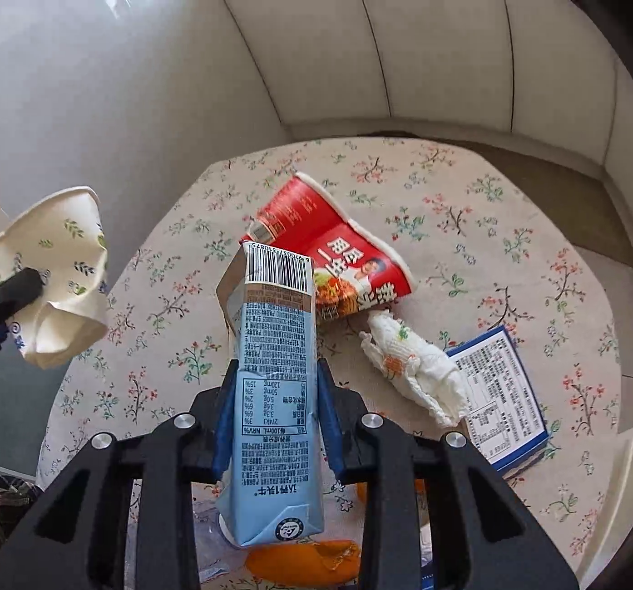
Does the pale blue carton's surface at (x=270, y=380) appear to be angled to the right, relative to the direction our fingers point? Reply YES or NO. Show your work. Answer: Normal (right, down, forward): x=0.44, y=-0.37, z=-0.82
Fingers: x=-0.13, y=-0.24, z=0.96
Result: YES
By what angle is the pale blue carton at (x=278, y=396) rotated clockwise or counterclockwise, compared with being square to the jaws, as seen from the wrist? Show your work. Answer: Ends: upper (x=277, y=242); lower (x=279, y=546)
Axis, lower to upper (right, down, forward): x=-0.06, y=-0.92, z=0.39
Fingers: x=-0.13, y=-0.24, z=0.96
Result: 0 degrees
